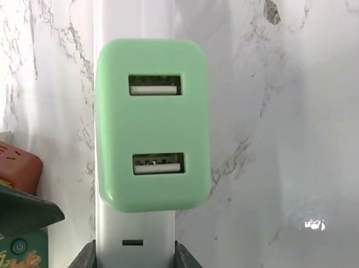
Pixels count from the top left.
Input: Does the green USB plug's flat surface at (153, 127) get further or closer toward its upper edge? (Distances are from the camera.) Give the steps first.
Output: Normal (right, down, forward): x=0.17, y=-0.19, z=-0.97
Result: Further
